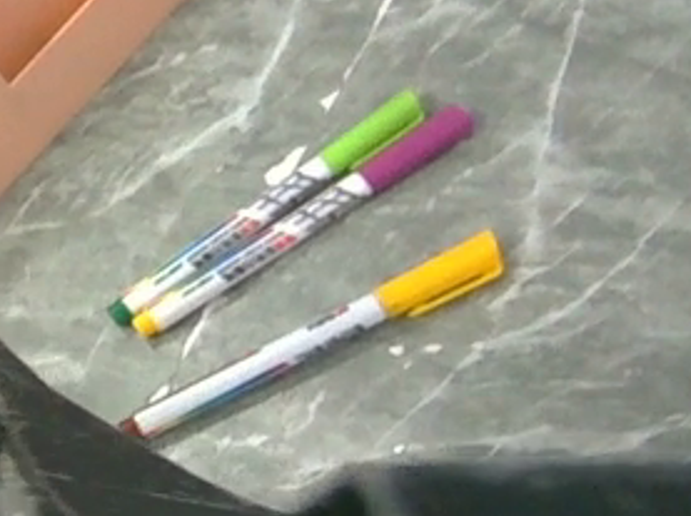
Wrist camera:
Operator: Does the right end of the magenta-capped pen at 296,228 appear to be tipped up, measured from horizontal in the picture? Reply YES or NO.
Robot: YES
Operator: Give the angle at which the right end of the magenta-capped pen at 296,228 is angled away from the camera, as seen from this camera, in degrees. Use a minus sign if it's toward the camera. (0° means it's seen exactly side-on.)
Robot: 5
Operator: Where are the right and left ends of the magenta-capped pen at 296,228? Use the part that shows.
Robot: 470,113 and 138,332
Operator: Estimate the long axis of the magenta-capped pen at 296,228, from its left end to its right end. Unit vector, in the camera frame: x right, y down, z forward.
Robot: [0.81, -0.58, 0.11]
